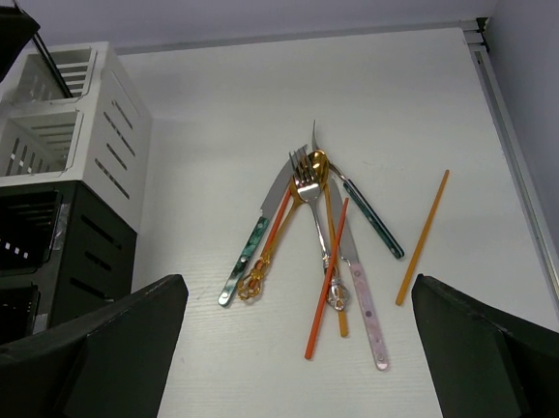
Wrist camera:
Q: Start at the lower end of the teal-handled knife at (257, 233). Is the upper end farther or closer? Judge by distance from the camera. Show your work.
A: Ends: upper (291, 161); lower (222, 305)
Axis, lower to upper (right, down, forward): x=0.38, y=-0.82, z=0.42
Result: farther
